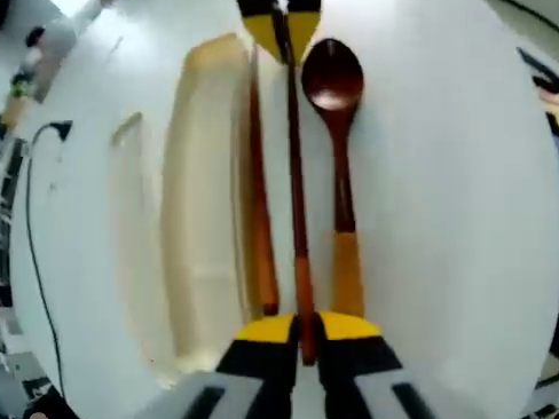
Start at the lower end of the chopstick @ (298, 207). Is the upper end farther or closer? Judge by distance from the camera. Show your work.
Ends: upper (290, 49); lower (309, 364)
Axis, lower to upper (right, down, forward): (-0.04, -0.97, 0.22)
Result: Farther

